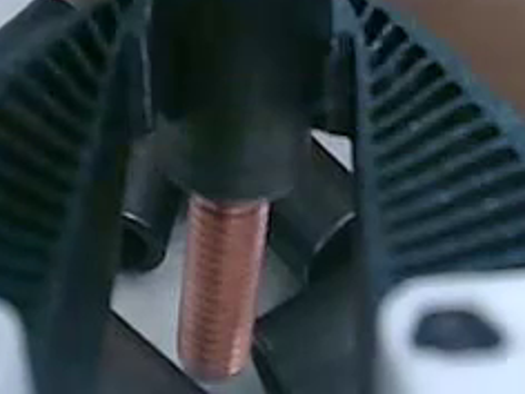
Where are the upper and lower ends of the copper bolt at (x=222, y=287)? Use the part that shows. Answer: (x=232, y=199) and (x=211, y=382)
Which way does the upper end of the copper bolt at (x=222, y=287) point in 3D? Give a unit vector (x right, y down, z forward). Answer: [0.09, -0.70, -0.71]
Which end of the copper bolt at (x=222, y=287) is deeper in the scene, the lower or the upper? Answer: lower
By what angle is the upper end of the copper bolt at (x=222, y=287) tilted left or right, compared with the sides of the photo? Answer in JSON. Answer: {"direction": "right", "degrees": 6}
